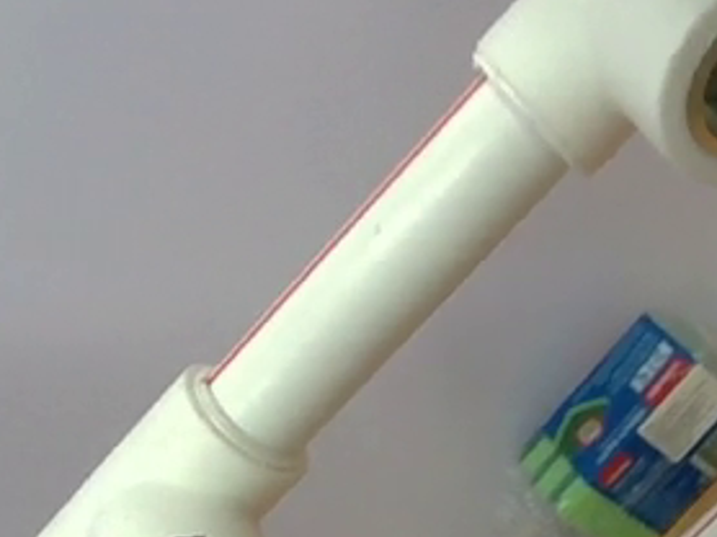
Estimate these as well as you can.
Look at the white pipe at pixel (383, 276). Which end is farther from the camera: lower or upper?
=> lower
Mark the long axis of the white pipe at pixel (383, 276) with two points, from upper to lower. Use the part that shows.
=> (522, 117) and (246, 433)
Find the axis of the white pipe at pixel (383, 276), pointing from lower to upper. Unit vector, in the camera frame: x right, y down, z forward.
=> (0.64, -0.74, -0.20)
